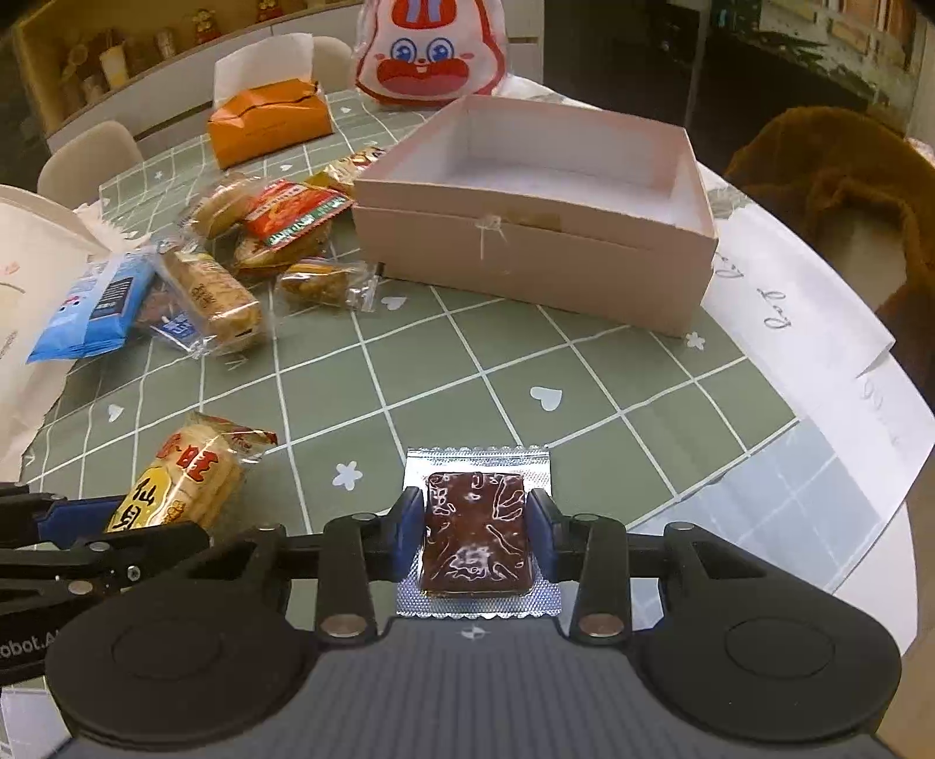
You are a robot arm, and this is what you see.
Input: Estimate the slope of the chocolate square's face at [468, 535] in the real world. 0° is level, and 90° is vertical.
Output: 5°
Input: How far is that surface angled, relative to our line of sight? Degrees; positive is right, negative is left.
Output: -2
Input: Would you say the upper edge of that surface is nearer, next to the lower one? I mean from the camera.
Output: Nope
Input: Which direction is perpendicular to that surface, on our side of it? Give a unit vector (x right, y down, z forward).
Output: [-0.04, -0.54, -0.84]
